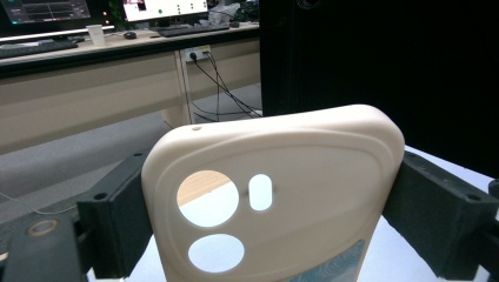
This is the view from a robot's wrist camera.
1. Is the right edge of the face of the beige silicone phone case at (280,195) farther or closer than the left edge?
Farther.
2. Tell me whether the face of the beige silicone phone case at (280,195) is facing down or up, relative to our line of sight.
Down.
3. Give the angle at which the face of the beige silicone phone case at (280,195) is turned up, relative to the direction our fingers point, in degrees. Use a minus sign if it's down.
-4
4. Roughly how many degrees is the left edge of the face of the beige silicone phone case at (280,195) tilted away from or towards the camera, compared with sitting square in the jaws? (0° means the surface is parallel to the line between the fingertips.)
Towards by 7°.
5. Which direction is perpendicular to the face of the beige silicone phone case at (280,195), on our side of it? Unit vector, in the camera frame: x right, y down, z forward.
x=0.12, y=0.37, z=-0.92
